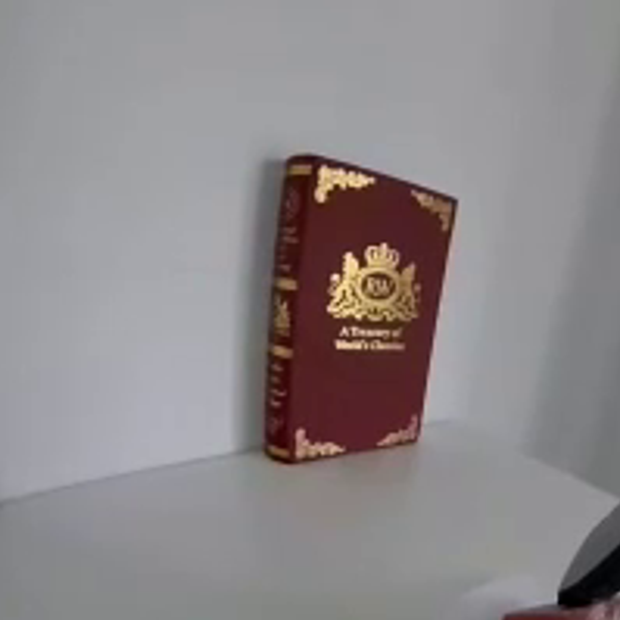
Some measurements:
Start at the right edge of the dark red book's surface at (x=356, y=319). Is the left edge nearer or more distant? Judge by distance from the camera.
Nearer

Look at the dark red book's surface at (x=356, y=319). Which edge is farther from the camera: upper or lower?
Lower

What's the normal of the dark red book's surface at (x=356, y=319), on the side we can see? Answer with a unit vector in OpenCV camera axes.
x=0.47, y=0.13, z=-0.87

